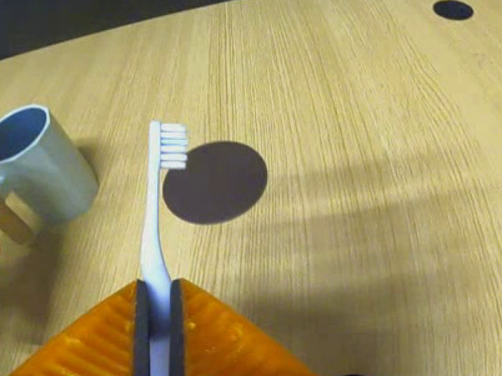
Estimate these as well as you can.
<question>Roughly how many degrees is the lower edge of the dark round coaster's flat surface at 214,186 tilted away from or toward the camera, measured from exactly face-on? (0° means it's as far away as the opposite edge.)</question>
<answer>toward the camera by 35 degrees</answer>
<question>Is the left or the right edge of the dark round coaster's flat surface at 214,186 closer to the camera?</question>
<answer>the right edge</answer>
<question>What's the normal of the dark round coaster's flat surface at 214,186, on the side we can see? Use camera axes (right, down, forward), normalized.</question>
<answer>x=-0.16, y=-0.55, z=-0.82</answer>
